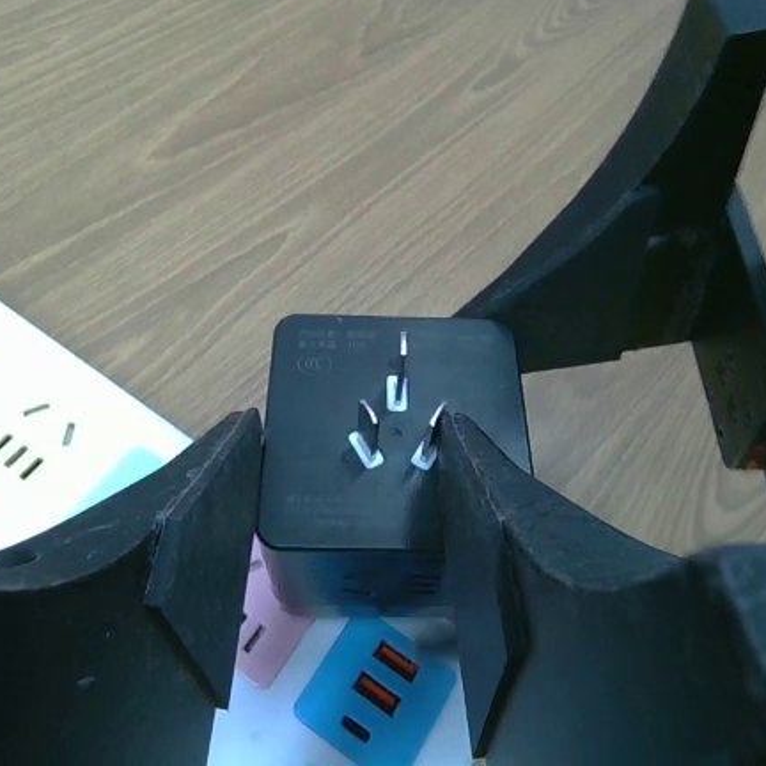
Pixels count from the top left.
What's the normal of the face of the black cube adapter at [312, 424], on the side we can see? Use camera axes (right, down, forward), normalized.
x=0.07, y=-0.49, z=-0.87

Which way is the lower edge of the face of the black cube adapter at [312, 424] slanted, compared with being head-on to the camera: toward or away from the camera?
toward the camera

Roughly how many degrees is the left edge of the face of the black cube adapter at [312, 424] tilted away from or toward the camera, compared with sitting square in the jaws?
4° toward the camera

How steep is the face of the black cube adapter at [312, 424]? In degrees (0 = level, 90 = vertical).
5°

